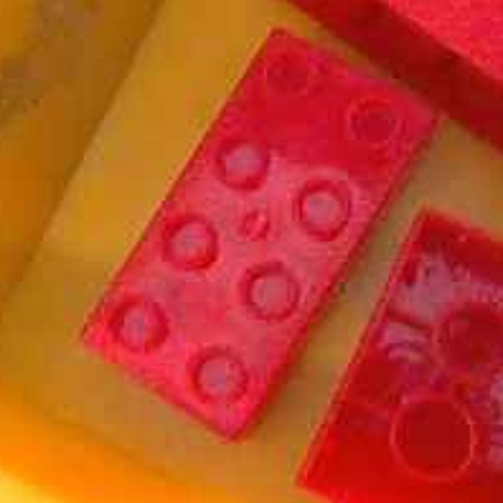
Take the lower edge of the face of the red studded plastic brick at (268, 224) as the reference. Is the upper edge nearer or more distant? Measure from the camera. more distant
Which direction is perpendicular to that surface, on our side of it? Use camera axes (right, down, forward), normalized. [-0.10, -0.15, -0.98]
